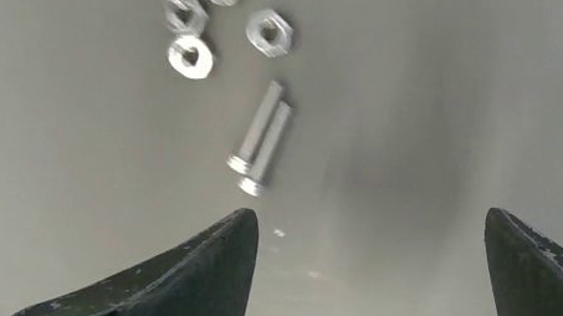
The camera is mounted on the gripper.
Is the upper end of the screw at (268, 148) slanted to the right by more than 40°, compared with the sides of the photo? No.
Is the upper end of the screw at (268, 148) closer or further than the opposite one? Closer.
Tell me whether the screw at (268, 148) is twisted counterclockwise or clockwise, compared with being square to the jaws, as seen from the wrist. Clockwise.
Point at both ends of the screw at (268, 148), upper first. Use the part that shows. (287, 104) and (248, 193)
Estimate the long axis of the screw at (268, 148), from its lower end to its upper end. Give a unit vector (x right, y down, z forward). [0.38, -0.87, -0.31]
